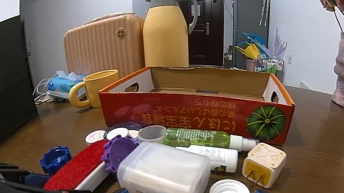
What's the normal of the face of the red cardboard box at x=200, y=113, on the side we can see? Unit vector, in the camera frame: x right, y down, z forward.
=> [-0.31, 0.37, -0.88]
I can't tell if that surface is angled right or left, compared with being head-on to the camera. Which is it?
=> Left
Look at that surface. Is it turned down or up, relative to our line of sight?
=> Down
